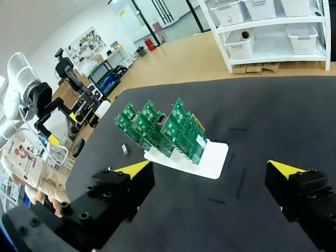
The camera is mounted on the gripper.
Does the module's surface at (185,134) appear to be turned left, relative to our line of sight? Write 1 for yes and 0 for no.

0

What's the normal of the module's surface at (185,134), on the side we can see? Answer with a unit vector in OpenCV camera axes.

(0.68, 0.07, -0.73)

